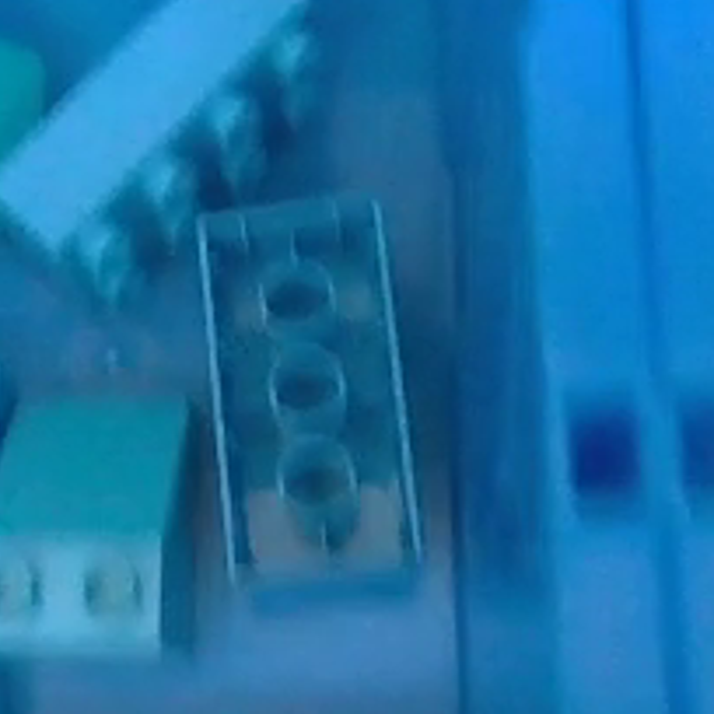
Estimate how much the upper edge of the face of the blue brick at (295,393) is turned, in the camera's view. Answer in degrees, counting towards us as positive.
-17
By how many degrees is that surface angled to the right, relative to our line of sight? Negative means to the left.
-7
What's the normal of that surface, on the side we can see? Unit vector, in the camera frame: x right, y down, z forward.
(-0.08, -0.32, -0.94)
